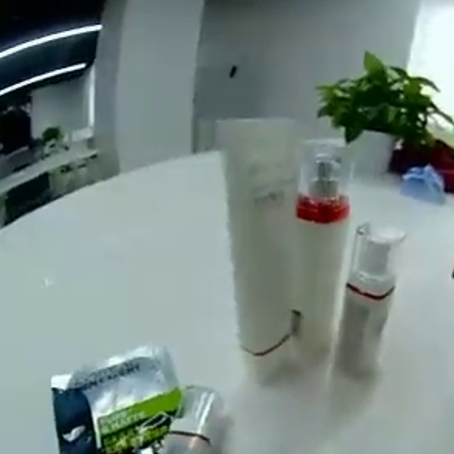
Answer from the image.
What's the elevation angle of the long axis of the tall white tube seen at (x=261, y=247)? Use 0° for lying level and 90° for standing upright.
88°
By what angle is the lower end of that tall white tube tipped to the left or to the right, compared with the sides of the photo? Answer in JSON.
{"direction": "right", "degrees": 1}
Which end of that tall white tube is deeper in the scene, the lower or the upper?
the lower end
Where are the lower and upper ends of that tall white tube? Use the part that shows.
(x=268, y=378) and (x=263, y=117)
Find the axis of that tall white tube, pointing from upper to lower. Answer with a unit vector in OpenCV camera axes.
(0.08, 0.93, 0.36)
